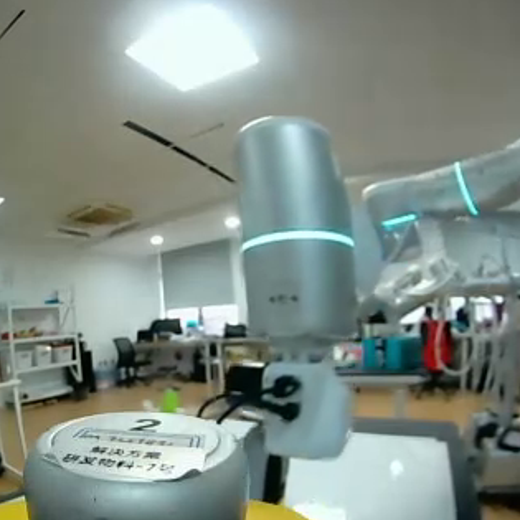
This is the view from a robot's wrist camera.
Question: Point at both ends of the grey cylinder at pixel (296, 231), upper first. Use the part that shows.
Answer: (283, 116) and (297, 347)

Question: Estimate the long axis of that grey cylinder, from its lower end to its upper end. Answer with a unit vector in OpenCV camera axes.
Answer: x=-0.01, y=-0.99, z=0.16

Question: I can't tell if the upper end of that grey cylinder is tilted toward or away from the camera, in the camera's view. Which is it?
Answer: Away.

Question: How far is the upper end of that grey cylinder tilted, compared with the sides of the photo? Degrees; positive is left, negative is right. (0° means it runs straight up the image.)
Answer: 3

